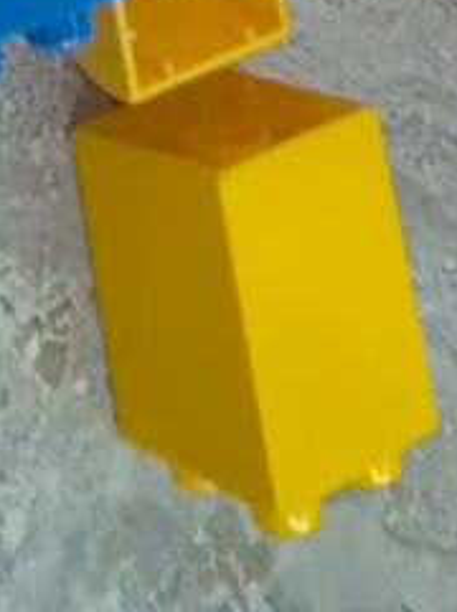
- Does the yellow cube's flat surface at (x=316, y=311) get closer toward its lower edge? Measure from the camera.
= nope
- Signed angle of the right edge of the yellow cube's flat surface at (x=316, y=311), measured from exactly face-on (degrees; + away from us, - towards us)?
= 45
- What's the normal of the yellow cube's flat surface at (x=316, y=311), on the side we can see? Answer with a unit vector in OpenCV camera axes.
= [0.67, 0.18, -0.72]
